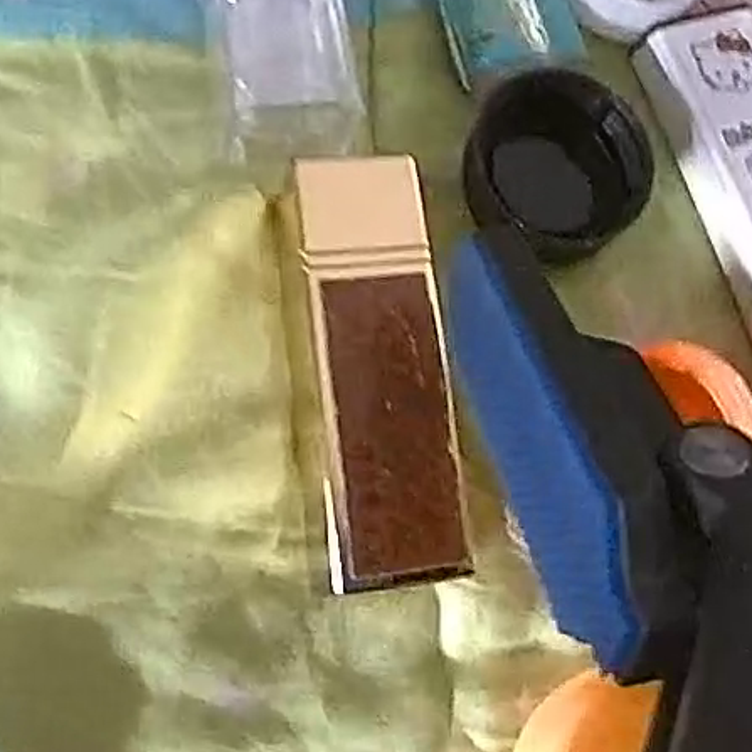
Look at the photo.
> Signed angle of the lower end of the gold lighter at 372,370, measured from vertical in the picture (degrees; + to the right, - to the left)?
8
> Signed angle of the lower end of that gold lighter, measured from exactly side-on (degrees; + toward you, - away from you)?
12
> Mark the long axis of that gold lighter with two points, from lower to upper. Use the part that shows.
399,585 and 341,154
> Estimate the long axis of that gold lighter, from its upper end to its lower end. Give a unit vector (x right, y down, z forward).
(0.14, 0.97, -0.19)
